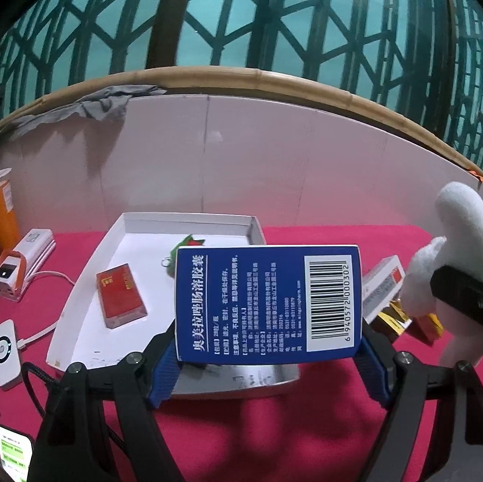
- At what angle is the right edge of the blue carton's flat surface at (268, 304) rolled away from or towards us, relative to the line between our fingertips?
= away from us by 2°
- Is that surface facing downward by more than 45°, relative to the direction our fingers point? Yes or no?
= no
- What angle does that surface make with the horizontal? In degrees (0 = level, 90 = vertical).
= 43°
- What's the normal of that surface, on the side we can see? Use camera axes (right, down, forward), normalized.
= [-0.07, -0.24, -0.97]
